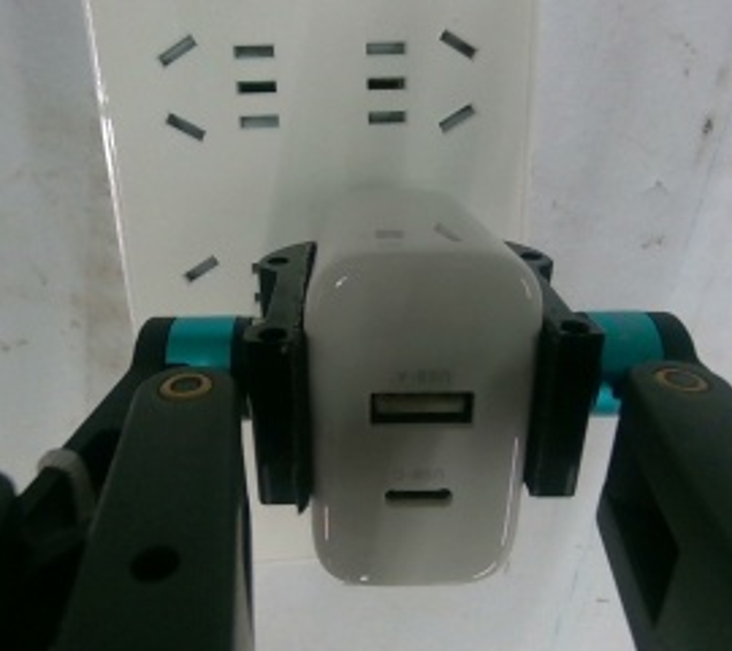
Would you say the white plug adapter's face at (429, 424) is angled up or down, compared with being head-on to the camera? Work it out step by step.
Normal (right, down, forward): [0.05, 0.26, -0.96]
Result: Down.

